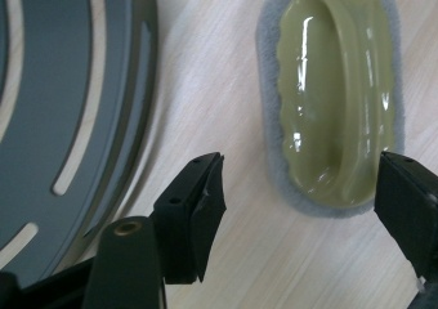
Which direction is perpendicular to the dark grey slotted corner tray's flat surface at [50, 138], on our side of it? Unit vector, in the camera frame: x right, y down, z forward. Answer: [-0.06, 0.11, -0.99]
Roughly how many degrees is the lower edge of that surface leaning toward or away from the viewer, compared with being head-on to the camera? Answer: away by 5°
